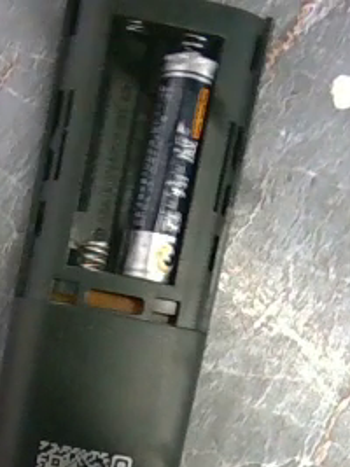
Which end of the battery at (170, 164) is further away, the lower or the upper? the upper end
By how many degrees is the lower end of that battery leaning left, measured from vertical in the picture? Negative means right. 12
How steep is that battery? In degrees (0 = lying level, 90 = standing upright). 2 degrees
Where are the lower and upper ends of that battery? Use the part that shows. (147, 279) and (197, 35)
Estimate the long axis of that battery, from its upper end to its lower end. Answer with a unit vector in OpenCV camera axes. (-0.19, 0.97, -0.16)
